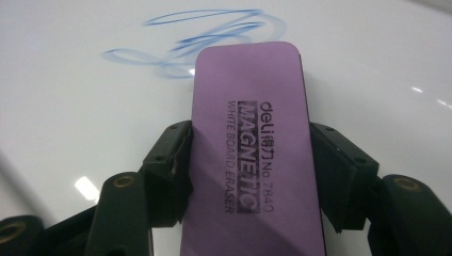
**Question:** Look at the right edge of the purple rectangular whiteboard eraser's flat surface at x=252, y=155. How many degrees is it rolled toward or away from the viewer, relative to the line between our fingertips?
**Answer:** 8 deg toward

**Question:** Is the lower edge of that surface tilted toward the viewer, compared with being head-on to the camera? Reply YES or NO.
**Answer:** YES

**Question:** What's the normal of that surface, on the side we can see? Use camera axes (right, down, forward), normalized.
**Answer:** (-0.12, -0.31, -0.94)

